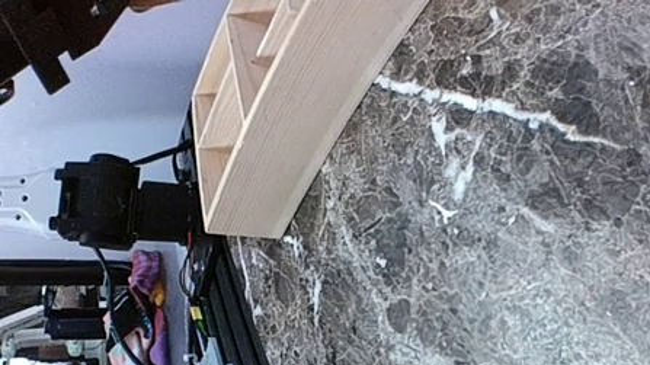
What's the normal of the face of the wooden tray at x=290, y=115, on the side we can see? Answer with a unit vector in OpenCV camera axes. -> x=0.26, y=0.67, z=-0.70
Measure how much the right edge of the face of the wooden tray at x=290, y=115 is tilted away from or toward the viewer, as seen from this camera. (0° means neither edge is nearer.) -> 14° away
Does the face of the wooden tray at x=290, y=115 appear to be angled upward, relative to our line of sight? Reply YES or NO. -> NO
